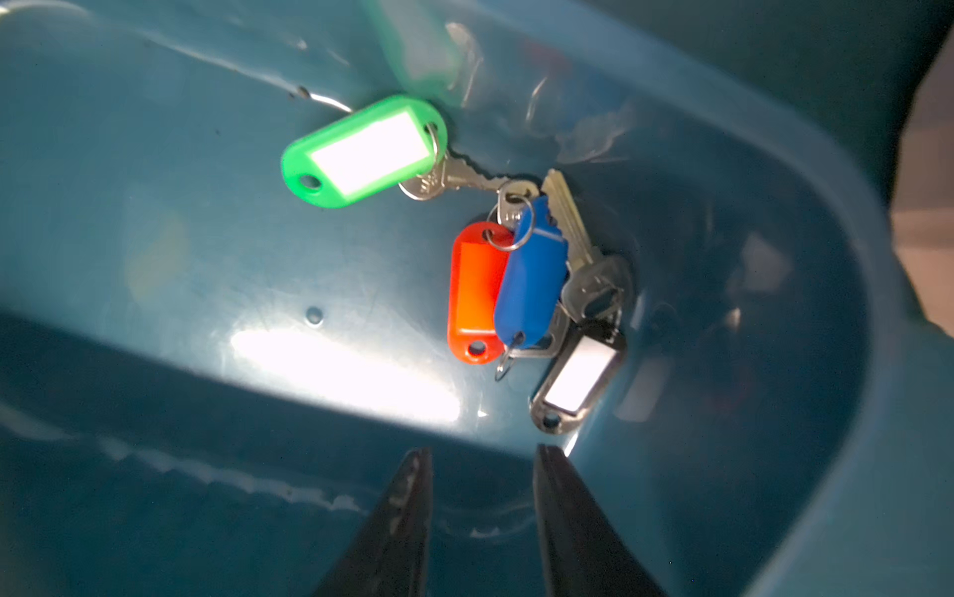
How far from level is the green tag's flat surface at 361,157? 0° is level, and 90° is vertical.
11 deg

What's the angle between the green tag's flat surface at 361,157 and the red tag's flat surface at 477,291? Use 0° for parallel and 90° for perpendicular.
13 deg

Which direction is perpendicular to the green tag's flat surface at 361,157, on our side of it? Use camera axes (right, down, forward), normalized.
[0.07, 0.47, -0.88]

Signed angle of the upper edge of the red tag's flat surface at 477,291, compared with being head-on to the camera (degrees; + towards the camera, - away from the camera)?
14

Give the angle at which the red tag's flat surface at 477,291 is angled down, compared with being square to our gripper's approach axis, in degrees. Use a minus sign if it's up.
-13

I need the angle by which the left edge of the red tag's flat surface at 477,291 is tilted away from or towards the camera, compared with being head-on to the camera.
towards by 5 deg

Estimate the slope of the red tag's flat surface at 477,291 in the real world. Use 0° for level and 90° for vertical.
2 deg

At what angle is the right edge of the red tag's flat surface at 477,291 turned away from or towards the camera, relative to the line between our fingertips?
away by 5 deg

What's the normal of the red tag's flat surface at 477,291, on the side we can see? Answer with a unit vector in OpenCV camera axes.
[0.09, 0.26, -0.96]

